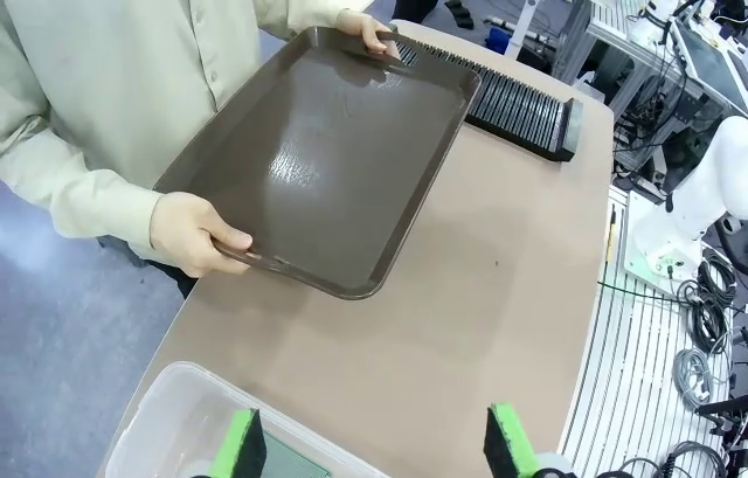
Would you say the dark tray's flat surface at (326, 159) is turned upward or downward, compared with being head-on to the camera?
upward
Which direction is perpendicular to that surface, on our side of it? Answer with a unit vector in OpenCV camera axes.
x=0.03, y=-0.49, z=-0.87
